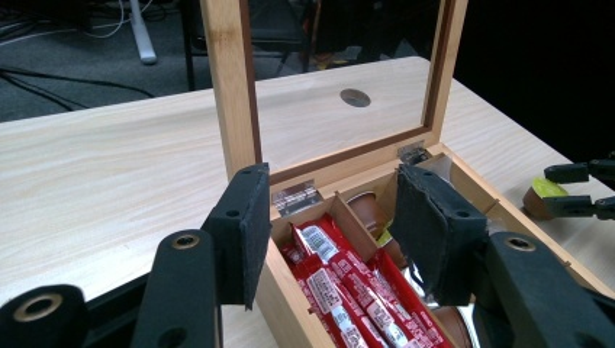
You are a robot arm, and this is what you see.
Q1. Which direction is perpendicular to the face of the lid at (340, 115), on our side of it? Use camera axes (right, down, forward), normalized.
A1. x=0.56, y=0.39, z=-0.73

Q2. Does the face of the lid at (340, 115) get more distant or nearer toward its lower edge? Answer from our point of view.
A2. More distant.

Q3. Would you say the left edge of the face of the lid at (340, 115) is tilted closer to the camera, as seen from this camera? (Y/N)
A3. Y

